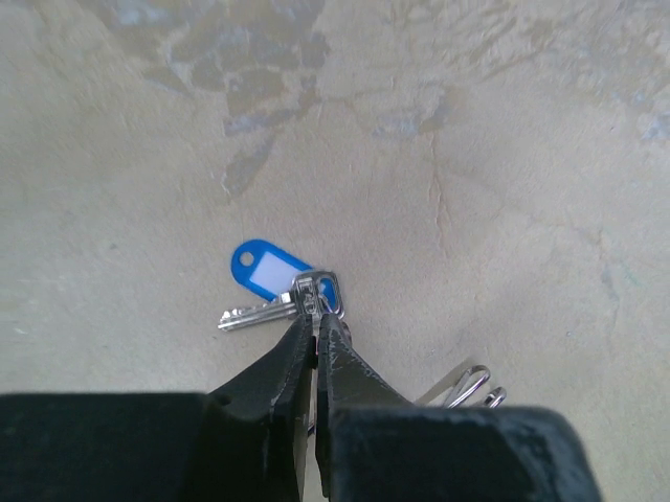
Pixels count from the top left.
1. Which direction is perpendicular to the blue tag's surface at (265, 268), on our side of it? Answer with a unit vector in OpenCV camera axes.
x=0.15, y=-0.17, z=-0.97
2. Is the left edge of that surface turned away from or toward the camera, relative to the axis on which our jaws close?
toward the camera
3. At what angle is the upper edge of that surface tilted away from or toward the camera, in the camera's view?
away from the camera by 7 deg
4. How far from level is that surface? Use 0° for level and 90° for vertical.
1 deg
